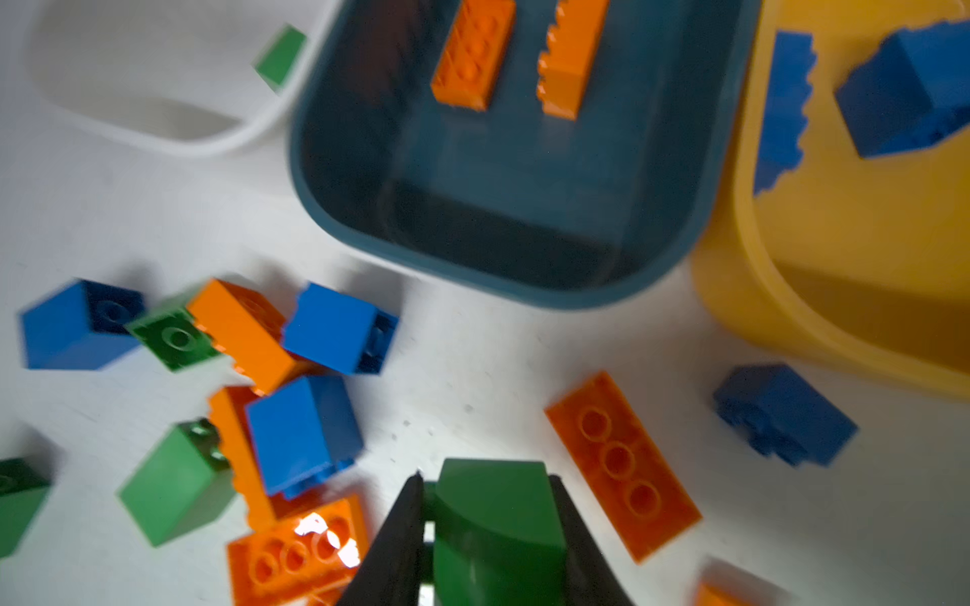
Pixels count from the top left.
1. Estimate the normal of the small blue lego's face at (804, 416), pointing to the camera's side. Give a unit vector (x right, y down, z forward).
x=-0.13, y=-0.18, z=-0.98
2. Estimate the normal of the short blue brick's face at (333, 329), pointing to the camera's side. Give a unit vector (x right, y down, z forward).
x=-0.12, y=-0.20, z=-0.97
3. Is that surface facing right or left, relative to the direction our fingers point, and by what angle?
10° left.
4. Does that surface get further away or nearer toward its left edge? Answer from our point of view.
Further away.
